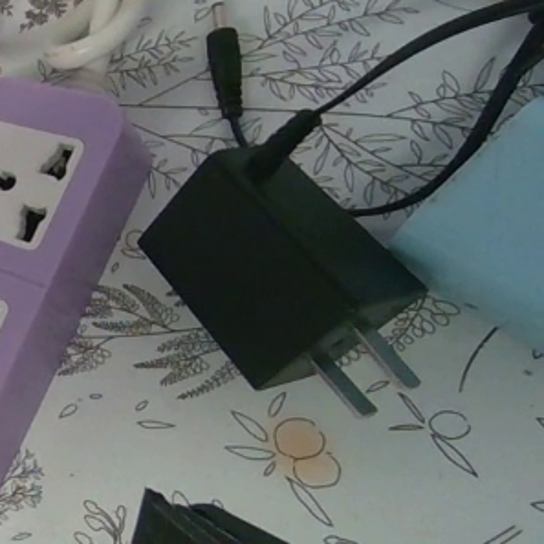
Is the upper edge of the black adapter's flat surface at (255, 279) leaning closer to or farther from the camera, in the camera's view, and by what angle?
6° closer to the camera
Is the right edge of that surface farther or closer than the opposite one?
closer
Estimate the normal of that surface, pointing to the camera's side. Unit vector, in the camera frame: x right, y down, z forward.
x=-0.52, y=0.09, z=-0.85
